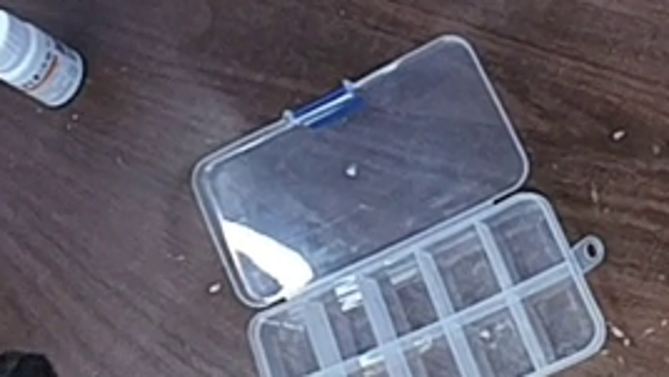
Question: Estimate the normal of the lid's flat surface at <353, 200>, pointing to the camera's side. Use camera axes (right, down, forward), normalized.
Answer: [-0.35, -0.26, -0.90]

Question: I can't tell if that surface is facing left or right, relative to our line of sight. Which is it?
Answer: Left.

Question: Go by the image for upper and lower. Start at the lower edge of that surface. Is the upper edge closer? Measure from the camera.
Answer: No.

